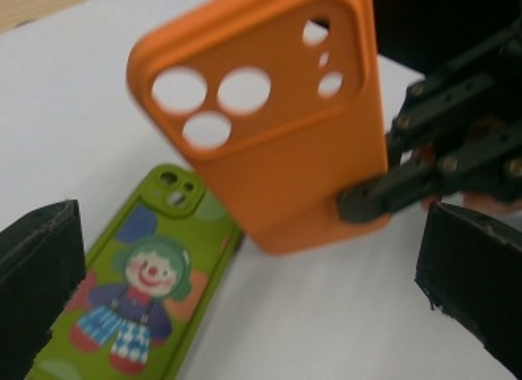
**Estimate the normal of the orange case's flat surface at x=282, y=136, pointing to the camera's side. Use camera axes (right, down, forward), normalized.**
[0.14, 0.80, -0.59]

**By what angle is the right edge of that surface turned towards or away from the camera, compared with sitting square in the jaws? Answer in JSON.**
{"direction": "away", "degrees": 4}

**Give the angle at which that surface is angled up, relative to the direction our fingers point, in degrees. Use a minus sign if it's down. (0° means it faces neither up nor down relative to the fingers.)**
-35

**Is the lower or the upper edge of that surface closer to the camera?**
the upper edge

